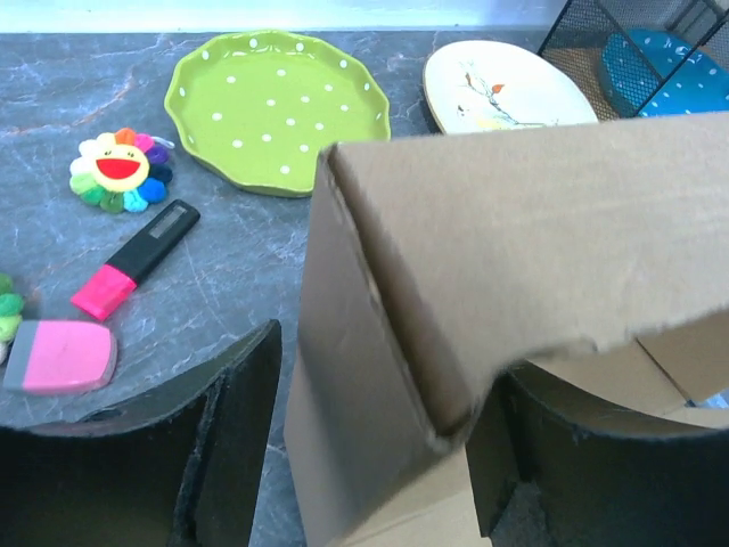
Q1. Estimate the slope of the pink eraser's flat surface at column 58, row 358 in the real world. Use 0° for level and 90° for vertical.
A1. 6 degrees

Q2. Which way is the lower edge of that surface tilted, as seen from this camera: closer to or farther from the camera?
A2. Closer

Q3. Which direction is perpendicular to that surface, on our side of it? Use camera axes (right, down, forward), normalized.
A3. [0.27, -0.41, -0.87]

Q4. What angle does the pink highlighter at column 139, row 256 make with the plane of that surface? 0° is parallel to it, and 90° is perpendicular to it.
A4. 3 degrees

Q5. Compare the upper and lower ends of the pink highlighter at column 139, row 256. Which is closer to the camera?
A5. Lower

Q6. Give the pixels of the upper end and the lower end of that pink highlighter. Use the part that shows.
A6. column 190, row 204 and column 84, row 312

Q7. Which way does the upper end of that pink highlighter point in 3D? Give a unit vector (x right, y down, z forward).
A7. [0.44, -0.73, 0.53]

